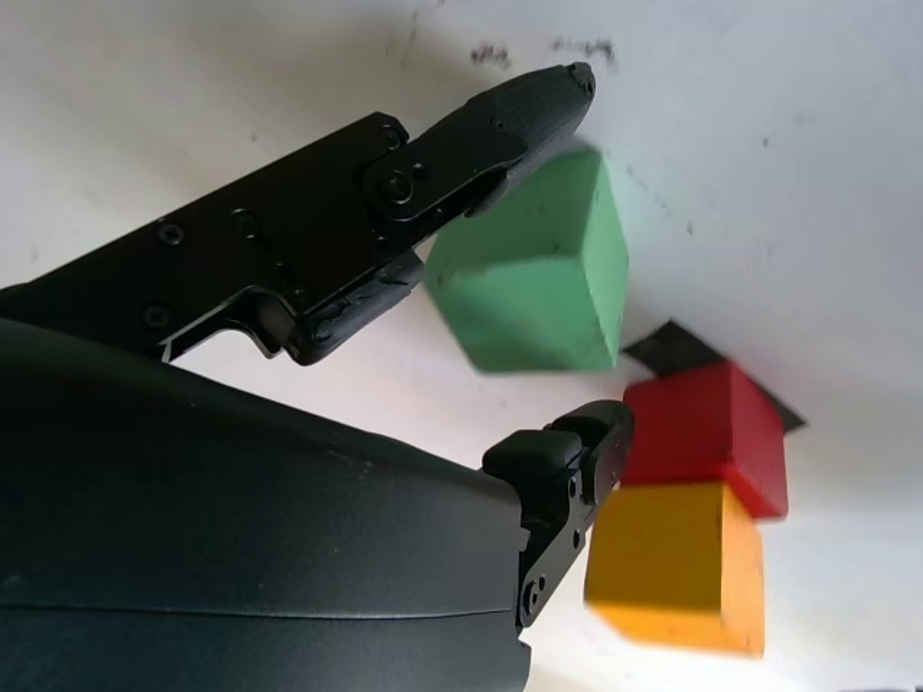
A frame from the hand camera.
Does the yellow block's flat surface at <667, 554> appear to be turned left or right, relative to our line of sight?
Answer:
left
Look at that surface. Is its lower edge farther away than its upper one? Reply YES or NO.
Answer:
NO
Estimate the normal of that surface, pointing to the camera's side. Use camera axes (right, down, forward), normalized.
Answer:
x=-0.59, y=-0.59, z=-0.55
